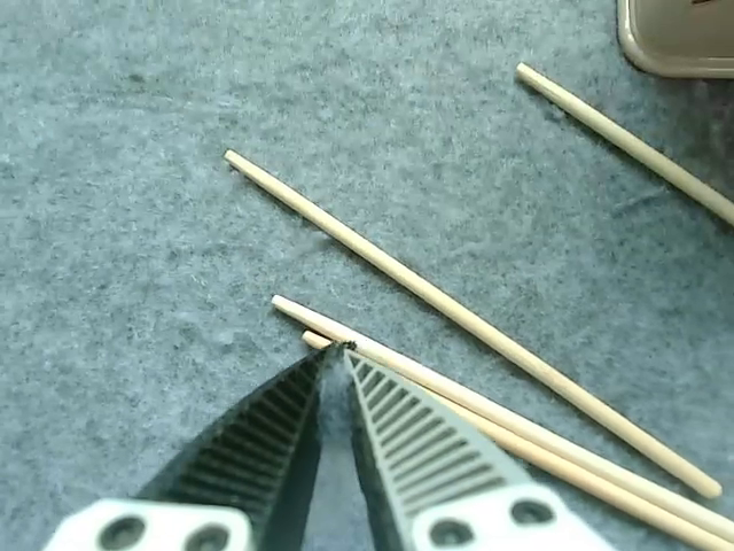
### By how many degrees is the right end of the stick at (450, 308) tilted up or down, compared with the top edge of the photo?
Down by 35 deg

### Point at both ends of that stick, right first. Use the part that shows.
(719, 495) and (226, 152)

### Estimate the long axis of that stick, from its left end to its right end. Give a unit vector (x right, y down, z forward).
x=0.79, y=0.56, z=-0.24

